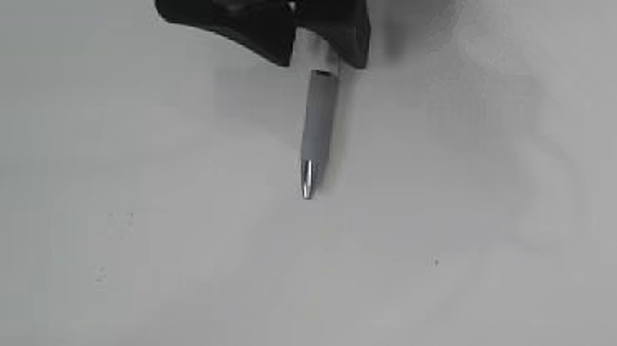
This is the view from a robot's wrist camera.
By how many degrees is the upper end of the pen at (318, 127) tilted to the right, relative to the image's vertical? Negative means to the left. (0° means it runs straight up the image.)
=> 9
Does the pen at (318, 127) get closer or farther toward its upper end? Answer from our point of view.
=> Farther
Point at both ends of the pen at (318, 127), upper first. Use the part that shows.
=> (329, 51) and (307, 199)
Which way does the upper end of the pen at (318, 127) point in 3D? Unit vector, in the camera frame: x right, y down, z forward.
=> [0.18, -0.98, 0.11]
